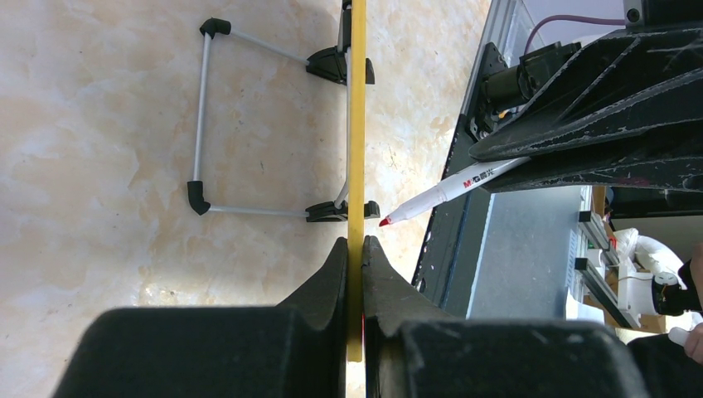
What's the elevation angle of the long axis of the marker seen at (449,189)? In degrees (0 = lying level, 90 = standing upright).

48°

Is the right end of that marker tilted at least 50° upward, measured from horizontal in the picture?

no

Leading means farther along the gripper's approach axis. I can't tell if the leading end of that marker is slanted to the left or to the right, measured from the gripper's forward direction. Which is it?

right

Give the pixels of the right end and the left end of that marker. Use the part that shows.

(525,152) and (379,224)

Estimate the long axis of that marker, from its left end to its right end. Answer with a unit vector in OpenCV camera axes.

[0.88, -0.44, -0.15]

